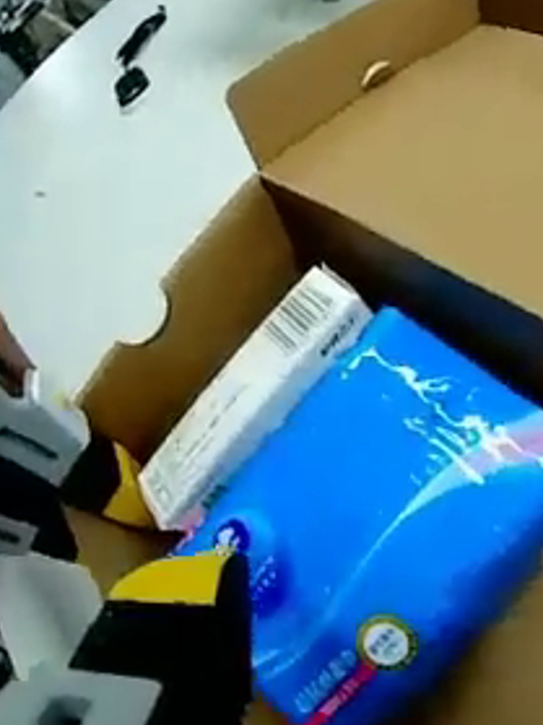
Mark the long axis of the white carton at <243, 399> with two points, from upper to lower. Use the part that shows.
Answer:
<345, 284> and <147, 517>
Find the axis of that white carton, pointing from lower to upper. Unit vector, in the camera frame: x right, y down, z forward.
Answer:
x=0.66, y=-0.75, z=-0.06
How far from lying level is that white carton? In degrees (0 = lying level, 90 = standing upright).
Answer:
0°.
